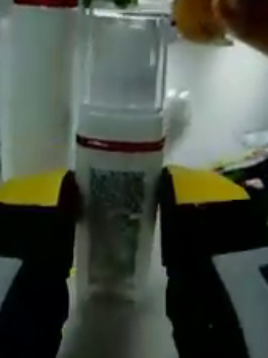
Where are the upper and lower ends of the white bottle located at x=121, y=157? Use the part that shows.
x=123, y=11 and x=116, y=300
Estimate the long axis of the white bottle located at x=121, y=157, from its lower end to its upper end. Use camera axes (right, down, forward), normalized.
(0.03, -0.88, -0.47)
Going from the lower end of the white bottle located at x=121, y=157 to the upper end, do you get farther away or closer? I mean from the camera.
closer
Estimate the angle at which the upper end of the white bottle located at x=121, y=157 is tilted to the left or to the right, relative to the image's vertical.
right by 1°
